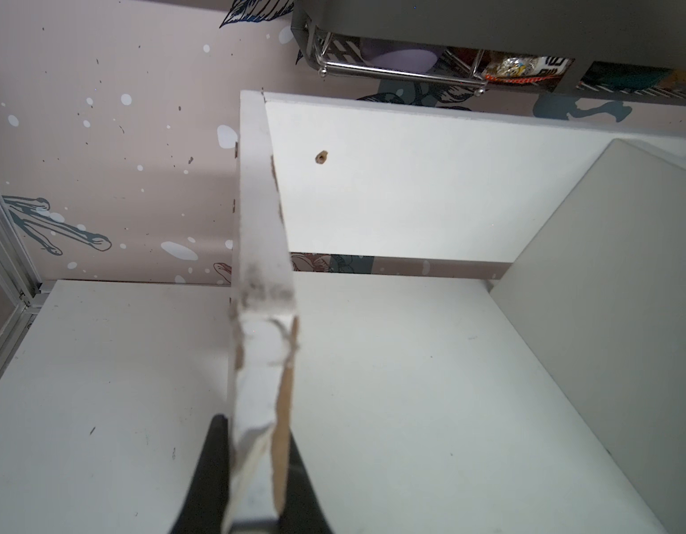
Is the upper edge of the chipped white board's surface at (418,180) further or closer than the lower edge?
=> closer
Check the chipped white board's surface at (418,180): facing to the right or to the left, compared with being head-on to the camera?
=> right
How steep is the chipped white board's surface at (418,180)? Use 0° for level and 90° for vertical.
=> 89 degrees
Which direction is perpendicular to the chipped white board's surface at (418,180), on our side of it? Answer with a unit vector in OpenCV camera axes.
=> (0.26, 0.67, -0.69)
